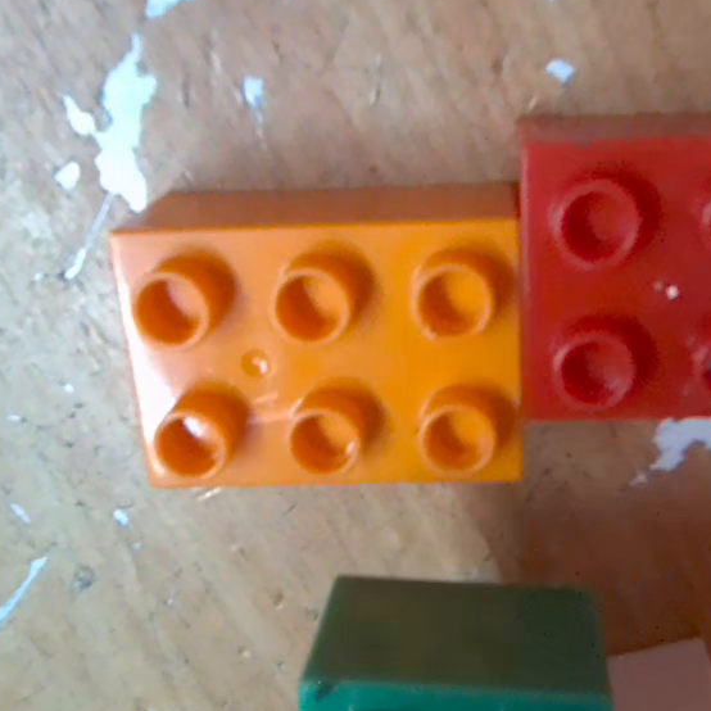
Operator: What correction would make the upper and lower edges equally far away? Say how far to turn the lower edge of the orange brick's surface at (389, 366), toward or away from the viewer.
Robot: Turn it toward the viewer by 20 degrees.
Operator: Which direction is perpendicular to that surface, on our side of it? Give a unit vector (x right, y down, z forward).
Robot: [-0.12, 0.33, -0.94]
